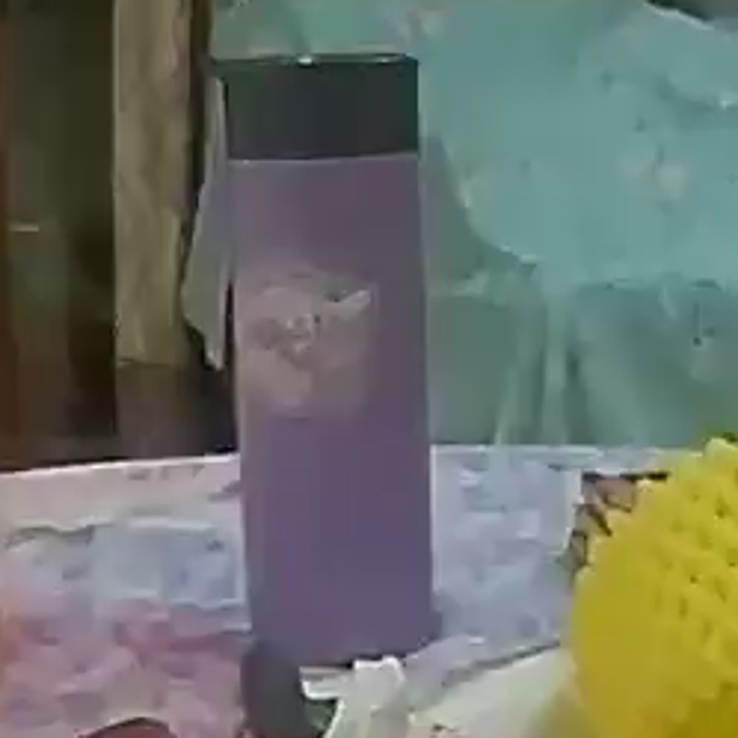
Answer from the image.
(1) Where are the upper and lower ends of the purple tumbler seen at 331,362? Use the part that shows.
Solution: 319,57 and 343,669
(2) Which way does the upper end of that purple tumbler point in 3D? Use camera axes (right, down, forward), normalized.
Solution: [-0.03, -0.99, -0.16]
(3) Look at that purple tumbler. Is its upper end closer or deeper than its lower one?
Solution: Closer
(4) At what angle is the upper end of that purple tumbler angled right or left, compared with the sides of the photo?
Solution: 2° left
